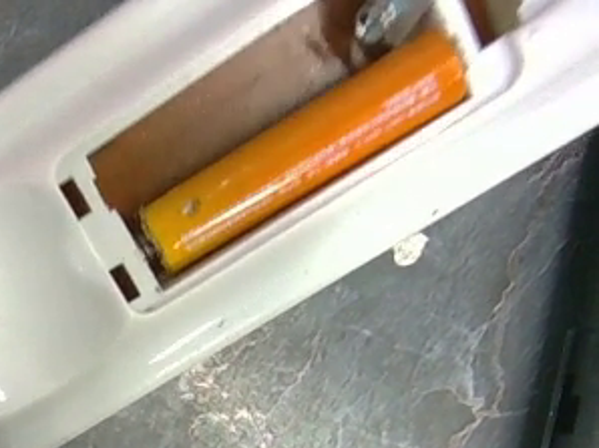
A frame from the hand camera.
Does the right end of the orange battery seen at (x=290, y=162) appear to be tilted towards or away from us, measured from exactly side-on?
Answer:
Away from us
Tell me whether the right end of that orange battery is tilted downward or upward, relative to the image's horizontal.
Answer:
Upward
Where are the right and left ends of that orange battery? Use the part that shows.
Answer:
(x=459, y=60) and (x=150, y=245)
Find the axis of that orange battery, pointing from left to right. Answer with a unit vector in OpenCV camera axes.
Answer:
x=0.83, y=-0.47, z=0.31
